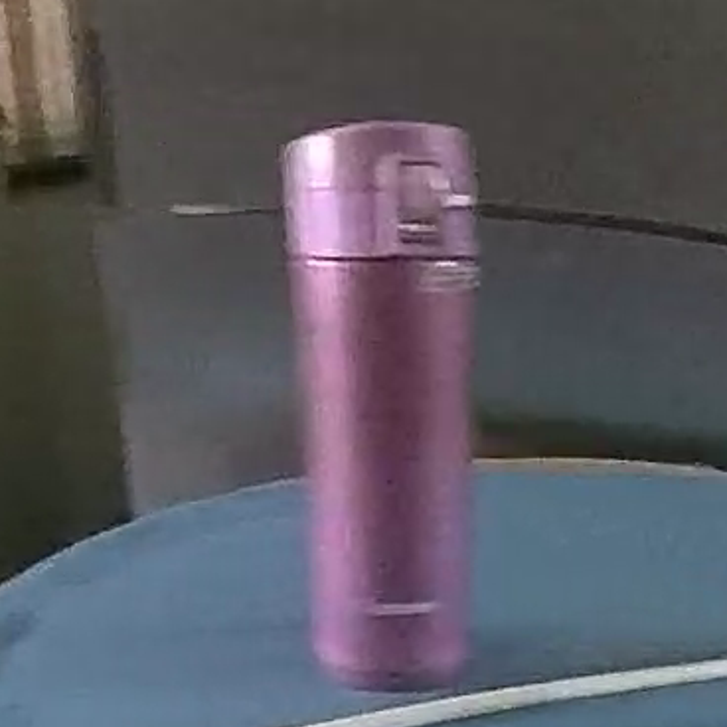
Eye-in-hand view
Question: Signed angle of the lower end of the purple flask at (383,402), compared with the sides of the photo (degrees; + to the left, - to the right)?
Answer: -4

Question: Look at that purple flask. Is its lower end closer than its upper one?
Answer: Nope

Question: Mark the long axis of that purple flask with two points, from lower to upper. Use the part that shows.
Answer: (399,690) and (358,121)

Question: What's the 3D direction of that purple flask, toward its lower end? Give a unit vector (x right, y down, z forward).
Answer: x=0.06, y=0.97, z=0.23

